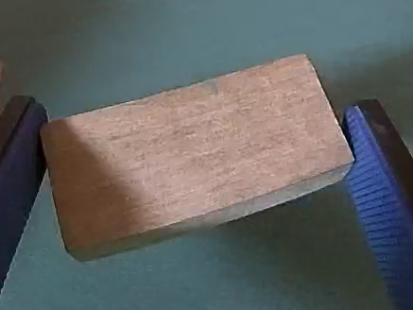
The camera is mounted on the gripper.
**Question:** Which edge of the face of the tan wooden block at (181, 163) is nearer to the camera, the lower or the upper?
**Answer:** lower

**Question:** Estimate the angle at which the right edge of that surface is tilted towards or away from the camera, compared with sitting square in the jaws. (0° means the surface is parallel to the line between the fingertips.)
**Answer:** 1° towards

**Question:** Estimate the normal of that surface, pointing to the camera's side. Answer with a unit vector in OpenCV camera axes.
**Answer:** x=0.02, y=-0.27, z=-0.96

